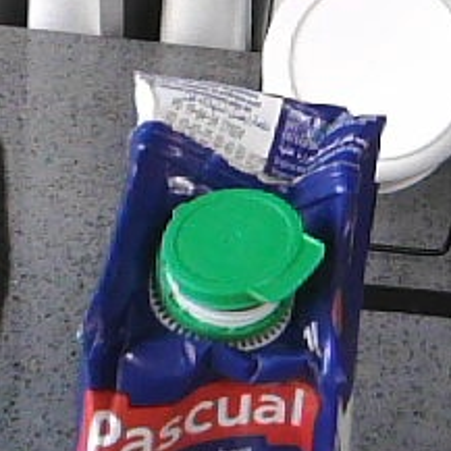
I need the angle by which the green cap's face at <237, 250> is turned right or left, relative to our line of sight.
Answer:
Left by 8 deg
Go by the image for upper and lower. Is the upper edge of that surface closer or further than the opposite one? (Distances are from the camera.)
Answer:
Further
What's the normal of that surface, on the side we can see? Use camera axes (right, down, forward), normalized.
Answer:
(-0.11, -0.68, -0.72)
